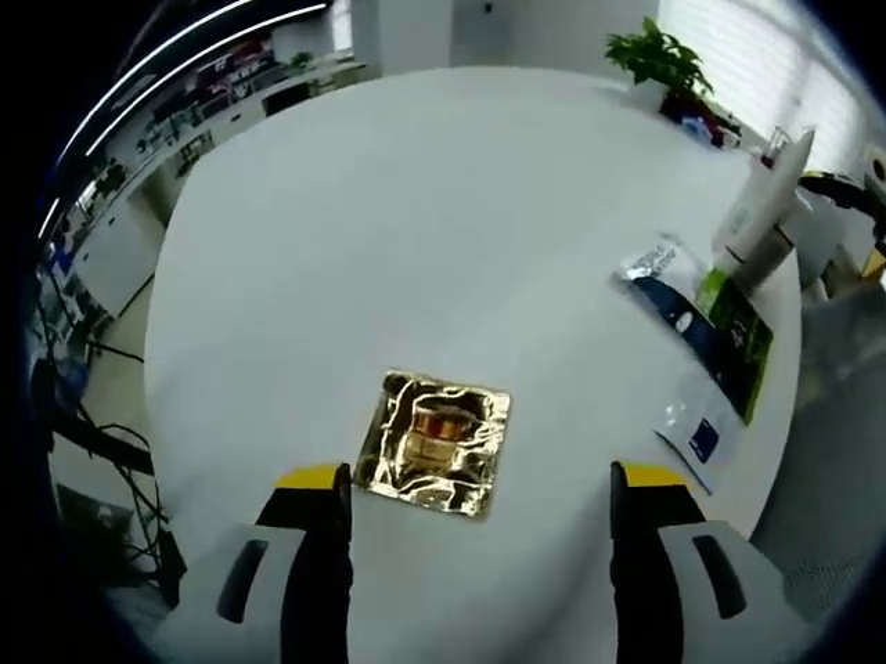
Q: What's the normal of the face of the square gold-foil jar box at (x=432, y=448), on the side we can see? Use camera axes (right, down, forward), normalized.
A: x=-0.04, y=-0.51, z=-0.86
